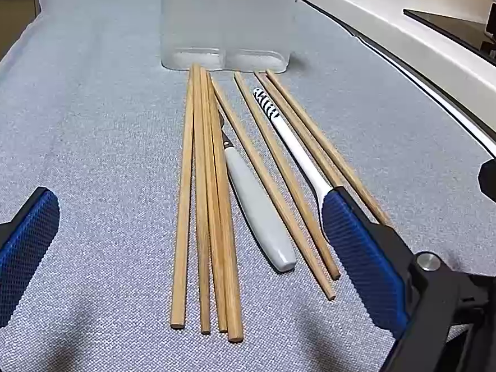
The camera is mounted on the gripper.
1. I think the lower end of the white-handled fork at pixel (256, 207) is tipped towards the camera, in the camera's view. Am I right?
Yes.
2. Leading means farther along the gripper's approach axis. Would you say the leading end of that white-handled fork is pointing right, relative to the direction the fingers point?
No.
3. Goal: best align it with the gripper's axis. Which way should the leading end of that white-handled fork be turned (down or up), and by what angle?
Turn it 16° down.
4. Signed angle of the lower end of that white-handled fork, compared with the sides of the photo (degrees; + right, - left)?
26
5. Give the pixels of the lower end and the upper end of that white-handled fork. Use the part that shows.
(289, 272) and (224, 142)
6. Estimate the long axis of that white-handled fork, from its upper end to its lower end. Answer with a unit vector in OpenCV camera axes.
(0.35, 0.70, -0.62)
